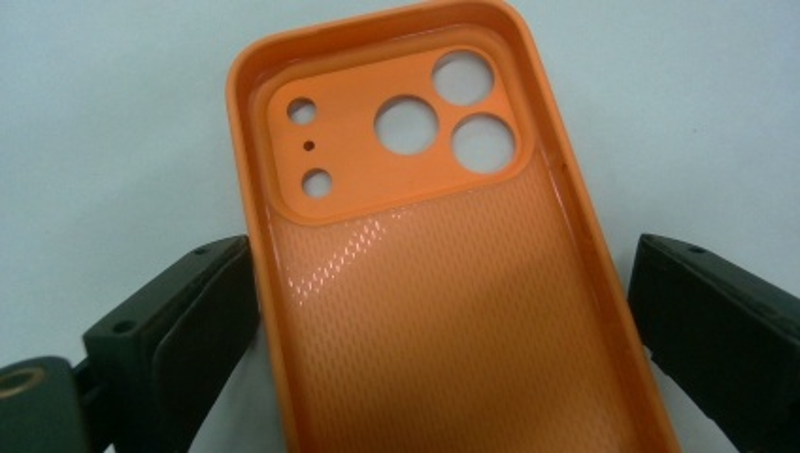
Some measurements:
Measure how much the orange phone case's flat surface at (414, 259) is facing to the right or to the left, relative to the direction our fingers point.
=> 1 deg right.
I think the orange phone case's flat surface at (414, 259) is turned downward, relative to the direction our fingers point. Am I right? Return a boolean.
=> False
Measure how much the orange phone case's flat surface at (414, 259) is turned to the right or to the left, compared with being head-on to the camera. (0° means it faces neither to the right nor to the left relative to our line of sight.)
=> 3 deg right.
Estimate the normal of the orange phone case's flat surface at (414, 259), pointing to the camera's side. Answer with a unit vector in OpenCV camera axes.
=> x=0.01, y=-0.19, z=-0.98
